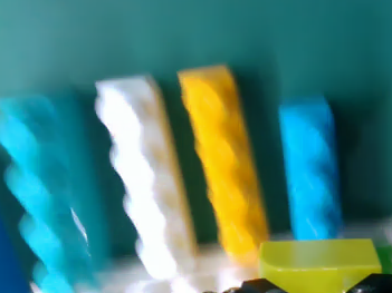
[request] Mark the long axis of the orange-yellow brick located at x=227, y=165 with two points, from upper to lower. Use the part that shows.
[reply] x=203, y=67 and x=251, y=263
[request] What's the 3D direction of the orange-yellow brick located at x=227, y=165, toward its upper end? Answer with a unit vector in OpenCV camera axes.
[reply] x=-0.23, y=-0.95, z=-0.22
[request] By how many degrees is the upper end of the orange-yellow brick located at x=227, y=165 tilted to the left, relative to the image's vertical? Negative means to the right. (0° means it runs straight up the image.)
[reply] 14
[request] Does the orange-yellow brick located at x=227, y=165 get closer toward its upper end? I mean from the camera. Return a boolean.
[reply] true
